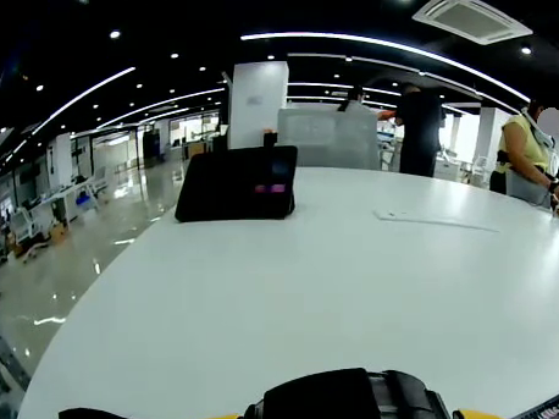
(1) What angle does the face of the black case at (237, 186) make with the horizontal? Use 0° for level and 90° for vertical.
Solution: 53°
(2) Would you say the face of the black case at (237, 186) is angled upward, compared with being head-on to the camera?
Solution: yes
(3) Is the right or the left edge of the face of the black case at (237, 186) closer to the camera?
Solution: right
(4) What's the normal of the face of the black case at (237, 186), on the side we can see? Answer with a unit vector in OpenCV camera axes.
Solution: [-0.19, -0.34, -0.92]
